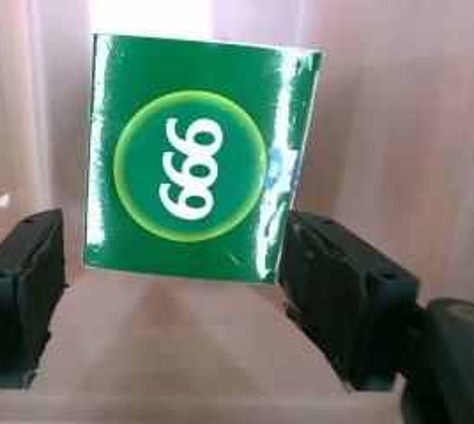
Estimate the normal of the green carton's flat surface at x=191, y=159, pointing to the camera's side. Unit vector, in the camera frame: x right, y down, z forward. (0.18, 0.28, -0.94)
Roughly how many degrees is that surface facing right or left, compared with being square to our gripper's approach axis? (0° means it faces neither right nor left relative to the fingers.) left by 4°
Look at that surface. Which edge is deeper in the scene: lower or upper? the lower edge
